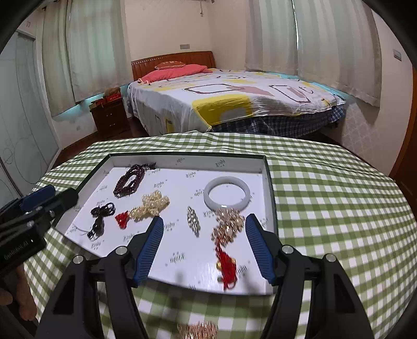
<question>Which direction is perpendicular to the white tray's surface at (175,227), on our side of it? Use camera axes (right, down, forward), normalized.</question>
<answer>(-0.07, -0.78, -0.62)</answer>
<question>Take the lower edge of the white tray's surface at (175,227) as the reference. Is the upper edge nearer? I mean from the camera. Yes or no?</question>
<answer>No.</answer>
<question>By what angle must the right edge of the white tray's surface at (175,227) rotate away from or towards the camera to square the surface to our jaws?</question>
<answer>Turn it away from the camera by 5°.</answer>
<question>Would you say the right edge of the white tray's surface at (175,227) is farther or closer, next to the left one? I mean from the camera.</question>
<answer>Closer.</answer>
